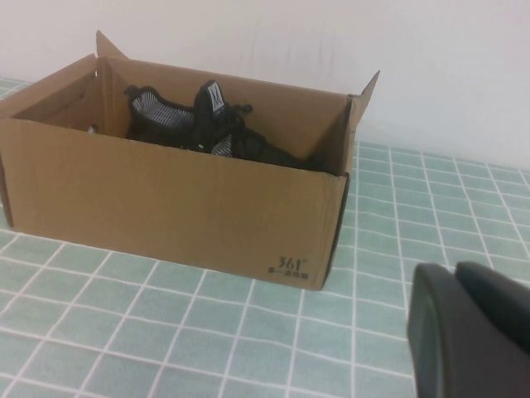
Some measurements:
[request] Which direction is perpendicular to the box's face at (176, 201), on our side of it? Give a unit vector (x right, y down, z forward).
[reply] x=-0.19, y=0.54, z=-0.82
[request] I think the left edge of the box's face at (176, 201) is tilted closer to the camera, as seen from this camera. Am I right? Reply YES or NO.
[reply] NO
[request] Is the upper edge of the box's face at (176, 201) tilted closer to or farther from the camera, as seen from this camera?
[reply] Closer to the camera.
